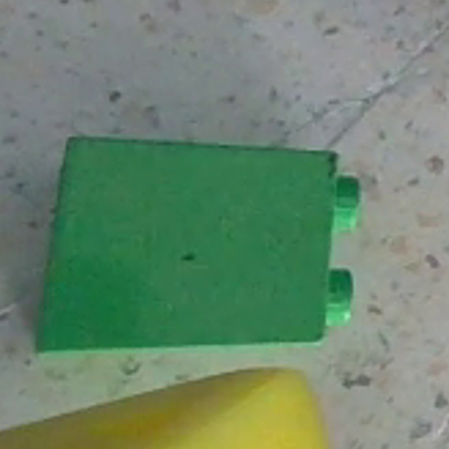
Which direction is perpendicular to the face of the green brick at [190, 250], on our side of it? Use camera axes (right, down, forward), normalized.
x=0.11, y=-0.08, z=-0.99
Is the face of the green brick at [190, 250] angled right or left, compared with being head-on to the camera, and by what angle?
right by 5 degrees
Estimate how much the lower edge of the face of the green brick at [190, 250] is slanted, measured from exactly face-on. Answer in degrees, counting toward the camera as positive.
4
